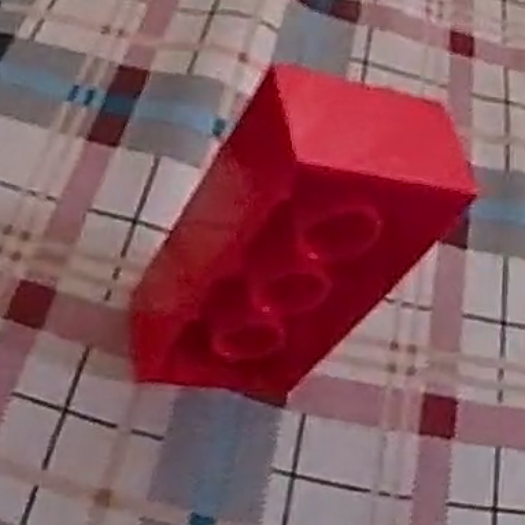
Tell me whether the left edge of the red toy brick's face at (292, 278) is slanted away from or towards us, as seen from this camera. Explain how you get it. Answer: Normal (right, down, forward): x=0.11, y=0.82, z=-0.57
Result: towards us
